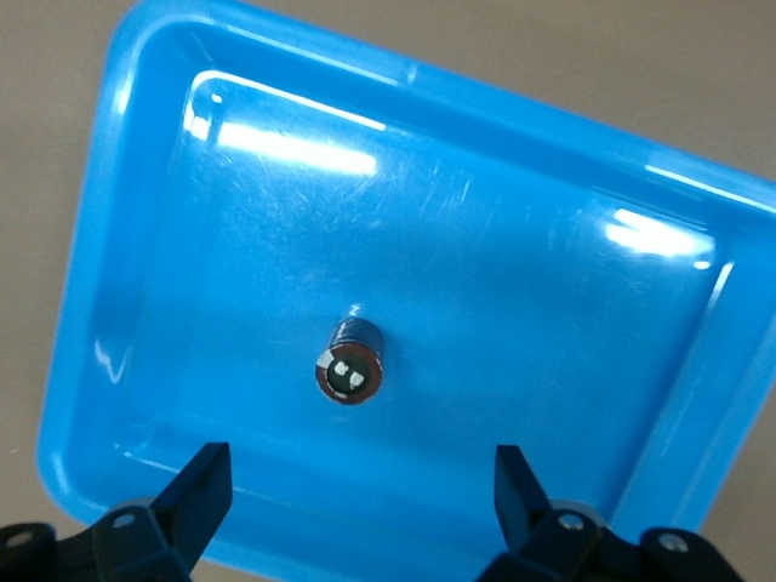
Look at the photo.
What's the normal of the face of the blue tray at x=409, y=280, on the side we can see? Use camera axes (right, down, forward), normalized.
x=-0.02, y=0.18, z=-0.98
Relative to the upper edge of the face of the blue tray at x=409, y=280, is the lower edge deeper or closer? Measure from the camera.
Deeper.
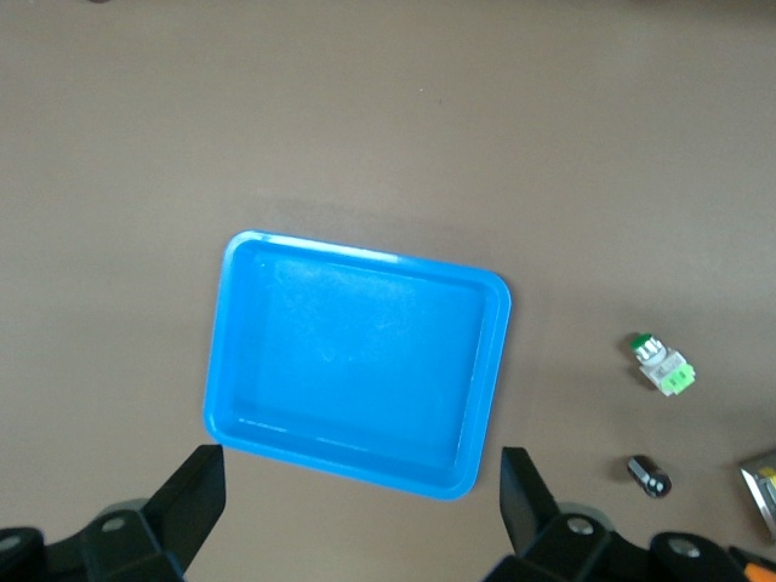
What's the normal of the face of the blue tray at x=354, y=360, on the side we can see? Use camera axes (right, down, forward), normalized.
x=-0.16, y=0.06, z=-0.99
